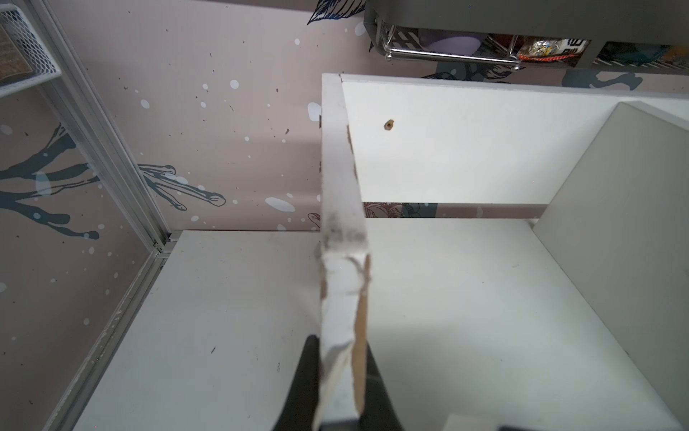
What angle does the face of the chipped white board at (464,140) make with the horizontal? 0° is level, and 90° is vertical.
86 degrees.

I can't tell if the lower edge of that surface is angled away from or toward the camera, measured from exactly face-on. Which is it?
Away.

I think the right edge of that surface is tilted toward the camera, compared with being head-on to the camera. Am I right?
No.

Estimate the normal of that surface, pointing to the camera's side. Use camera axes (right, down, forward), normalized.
(0.08, 0.64, -0.77)

